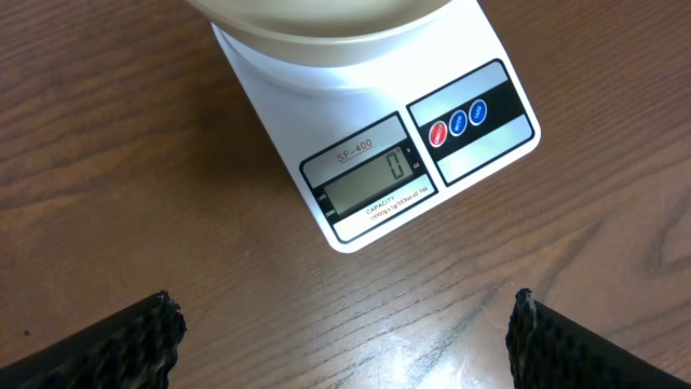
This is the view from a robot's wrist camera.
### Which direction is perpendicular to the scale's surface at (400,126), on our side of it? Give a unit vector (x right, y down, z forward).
[0.10, 0.02, -1.00]

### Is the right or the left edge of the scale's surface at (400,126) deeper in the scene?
the right edge

